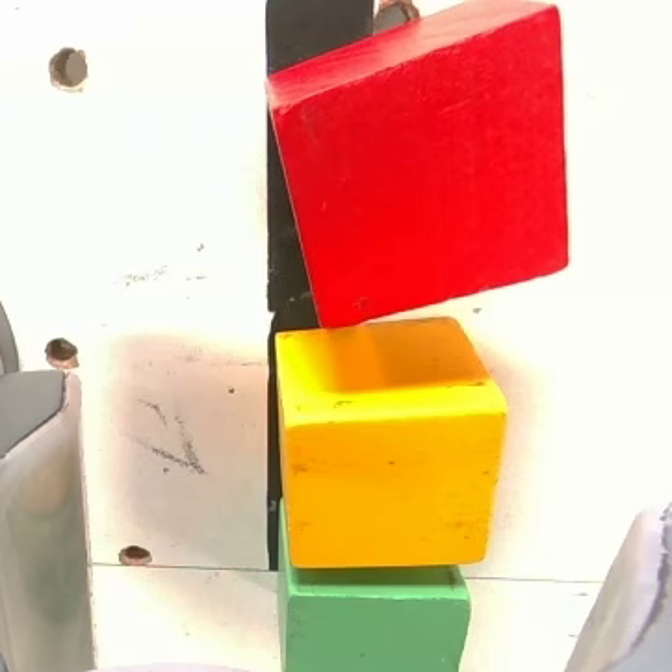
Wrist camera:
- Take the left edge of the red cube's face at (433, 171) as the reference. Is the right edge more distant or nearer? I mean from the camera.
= more distant
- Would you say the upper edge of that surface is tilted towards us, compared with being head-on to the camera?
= yes
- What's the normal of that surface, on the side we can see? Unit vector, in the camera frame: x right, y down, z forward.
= x=0.11, y=0.41, z=-0.91
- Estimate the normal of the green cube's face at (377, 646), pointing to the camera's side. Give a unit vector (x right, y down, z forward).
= x=0.12, y=0.40, z=-0.91
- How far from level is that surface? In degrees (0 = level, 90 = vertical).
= 1°
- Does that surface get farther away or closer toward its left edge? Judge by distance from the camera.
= closer
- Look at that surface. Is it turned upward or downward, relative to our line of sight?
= downward
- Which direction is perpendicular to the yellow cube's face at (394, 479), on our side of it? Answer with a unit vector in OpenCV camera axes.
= x=0.12, y=0.41, z=-0.90
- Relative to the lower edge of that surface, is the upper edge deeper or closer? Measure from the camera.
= closer
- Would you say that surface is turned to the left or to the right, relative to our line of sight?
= to the right
